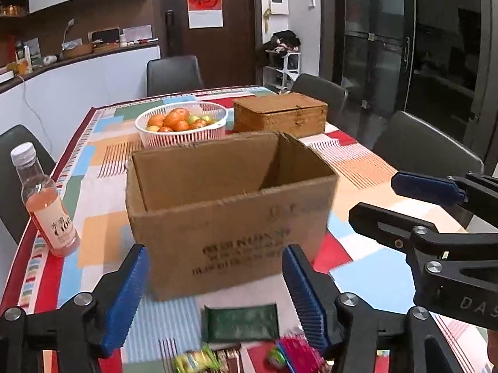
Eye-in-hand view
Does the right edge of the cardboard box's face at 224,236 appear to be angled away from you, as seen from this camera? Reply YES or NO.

YES

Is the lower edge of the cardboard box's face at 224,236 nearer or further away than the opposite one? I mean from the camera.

further away

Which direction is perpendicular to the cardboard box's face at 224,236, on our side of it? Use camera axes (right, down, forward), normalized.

(0.34, 0.56, -0.76)

